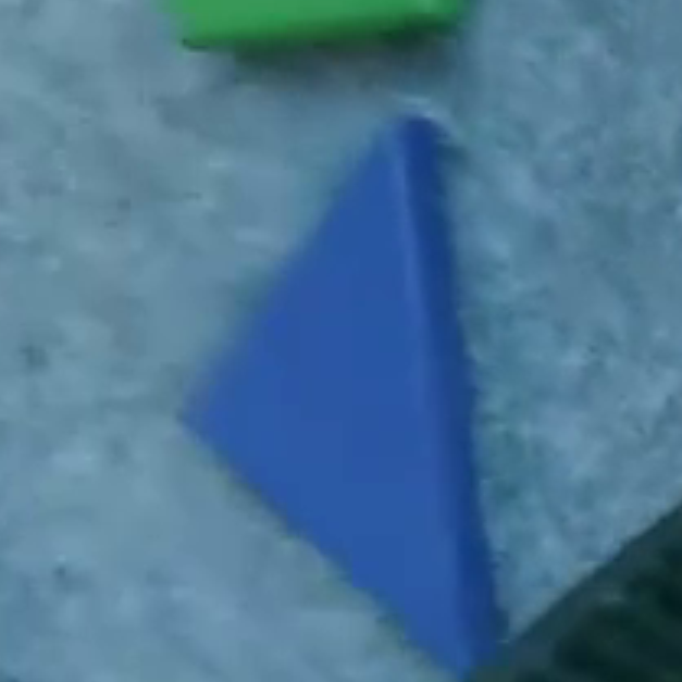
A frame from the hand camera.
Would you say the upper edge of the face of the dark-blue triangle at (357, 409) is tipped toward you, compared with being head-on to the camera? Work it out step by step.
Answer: Normal (right, down, forward): (-0.57, 0.14, -0.81)
Result: yes
